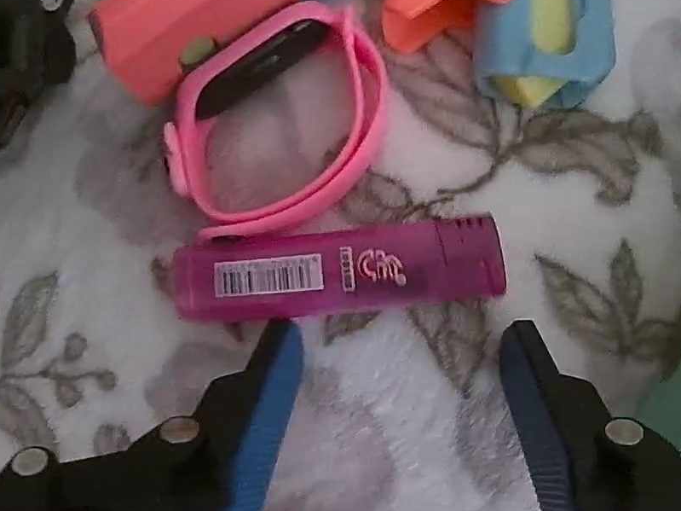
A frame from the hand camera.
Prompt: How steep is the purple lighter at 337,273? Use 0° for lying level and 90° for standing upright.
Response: 1 degree

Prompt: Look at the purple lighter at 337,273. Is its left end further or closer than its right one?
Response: further

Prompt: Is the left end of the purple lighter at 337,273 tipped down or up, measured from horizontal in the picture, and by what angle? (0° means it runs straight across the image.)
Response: 6 degrees down

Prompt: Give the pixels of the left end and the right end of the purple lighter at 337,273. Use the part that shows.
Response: 171,287 and 503,253

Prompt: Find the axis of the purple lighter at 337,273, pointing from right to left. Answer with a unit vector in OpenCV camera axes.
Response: x=-0.99, y=0.11, z=0.12

